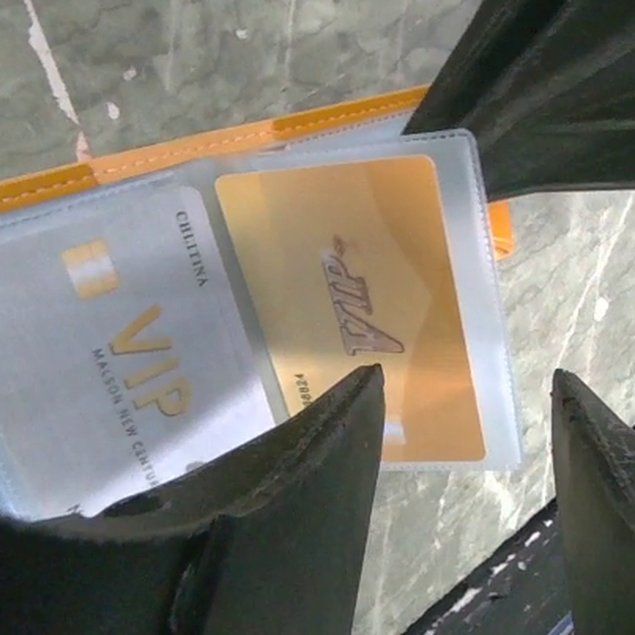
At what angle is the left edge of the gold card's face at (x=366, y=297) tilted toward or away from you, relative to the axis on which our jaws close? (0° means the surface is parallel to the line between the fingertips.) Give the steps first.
Normal (right, down, forward): (-0.39, 0.46, -0.79)
Line between the fingertips: (0.97, 0.01, -0.25)
Result: 10° away from me
